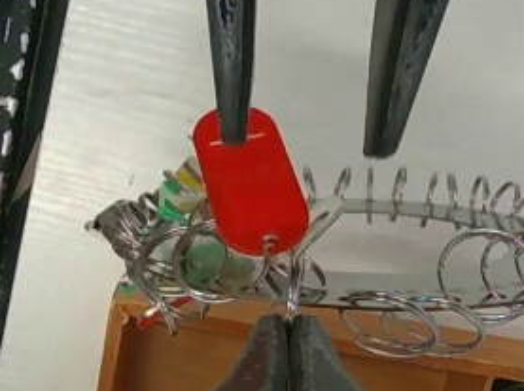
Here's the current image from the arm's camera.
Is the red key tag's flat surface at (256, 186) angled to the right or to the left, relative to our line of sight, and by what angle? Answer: right by 1 deg
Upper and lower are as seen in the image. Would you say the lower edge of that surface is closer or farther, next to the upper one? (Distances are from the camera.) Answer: closer
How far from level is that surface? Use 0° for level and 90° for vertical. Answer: 37 deg
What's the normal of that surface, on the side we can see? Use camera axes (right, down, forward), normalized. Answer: x=0.03, y=-0.49, z=-0.87
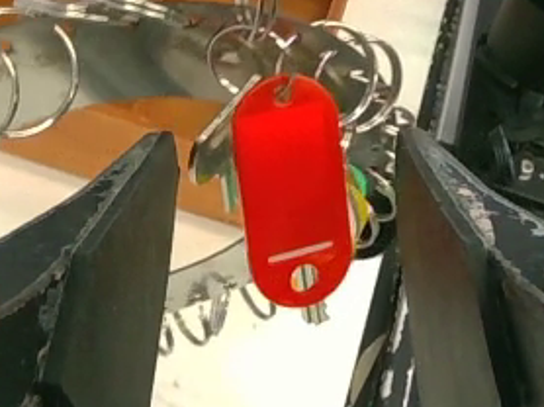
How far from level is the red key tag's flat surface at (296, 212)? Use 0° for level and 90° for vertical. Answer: 59 deg
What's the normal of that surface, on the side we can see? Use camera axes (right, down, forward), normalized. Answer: x=0.13, y=0.42, z=-0.90
